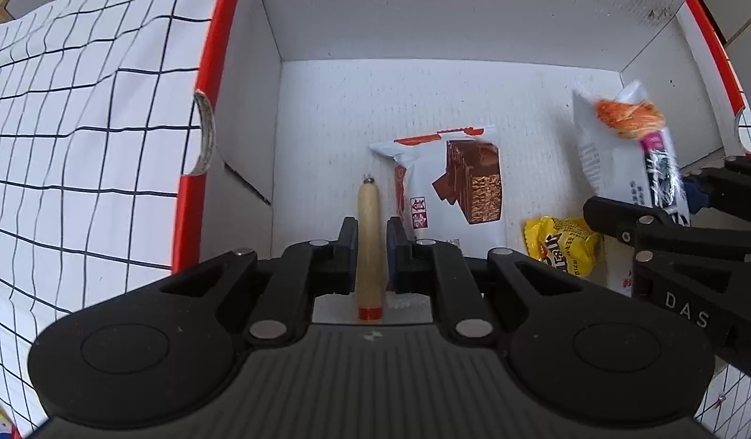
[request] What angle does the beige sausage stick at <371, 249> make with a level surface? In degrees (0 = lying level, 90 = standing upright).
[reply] 8 deg
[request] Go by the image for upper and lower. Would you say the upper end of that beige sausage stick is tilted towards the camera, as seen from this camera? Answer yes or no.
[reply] no
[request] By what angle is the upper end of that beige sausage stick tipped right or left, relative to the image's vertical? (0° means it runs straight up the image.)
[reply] left by 1 deg
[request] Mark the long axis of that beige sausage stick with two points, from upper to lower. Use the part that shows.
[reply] <369, 176> and <373, 322>
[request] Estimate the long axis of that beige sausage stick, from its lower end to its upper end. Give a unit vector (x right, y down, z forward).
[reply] [-0.03, -0.96, 0.28]
